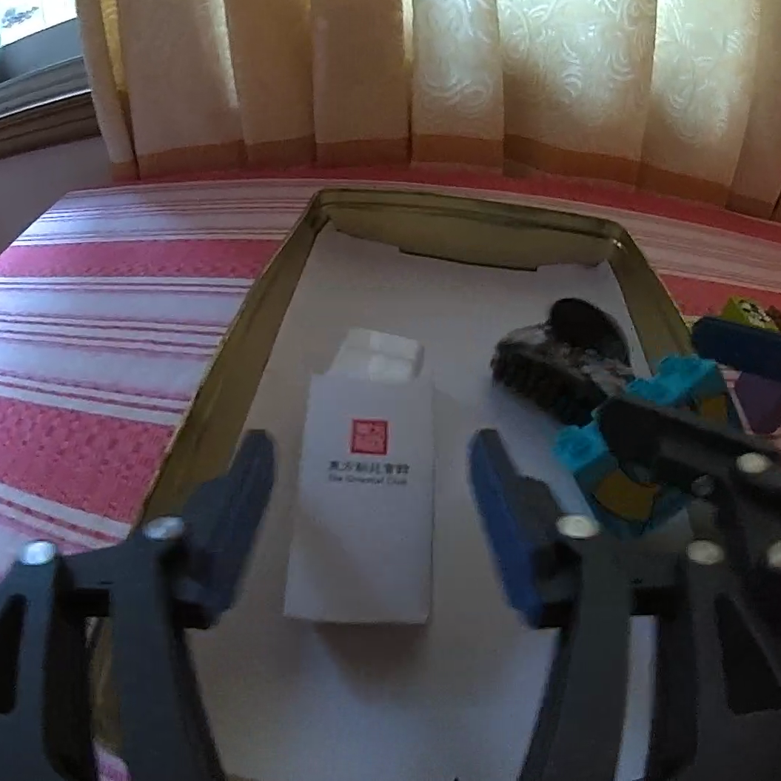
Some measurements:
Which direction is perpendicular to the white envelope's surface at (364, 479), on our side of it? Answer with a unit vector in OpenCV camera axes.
x=0.03, y=-0.52, z=-0.85
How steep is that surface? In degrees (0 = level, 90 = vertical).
10 degrees
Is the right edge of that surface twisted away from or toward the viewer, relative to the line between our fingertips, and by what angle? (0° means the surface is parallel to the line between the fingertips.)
1 degree toward
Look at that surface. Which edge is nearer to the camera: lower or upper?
lower
